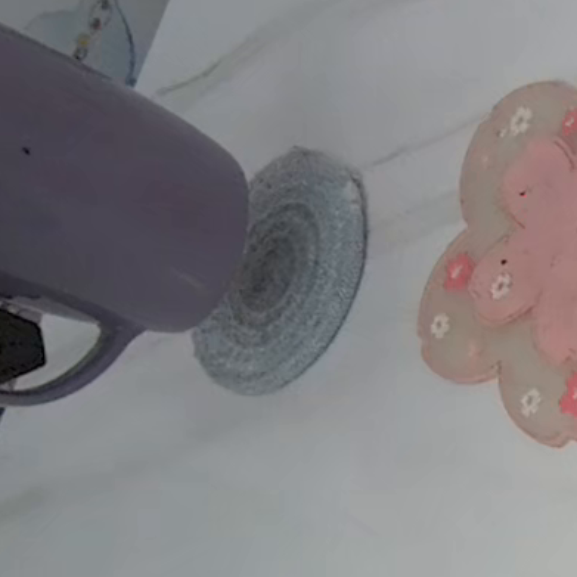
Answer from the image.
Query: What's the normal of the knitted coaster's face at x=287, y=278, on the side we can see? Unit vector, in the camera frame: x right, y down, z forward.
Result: (-0.81, -0.37, -0.46)
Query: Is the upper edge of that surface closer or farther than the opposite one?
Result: farther
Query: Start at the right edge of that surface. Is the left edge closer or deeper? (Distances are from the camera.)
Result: deeper
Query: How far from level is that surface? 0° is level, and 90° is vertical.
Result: 1°
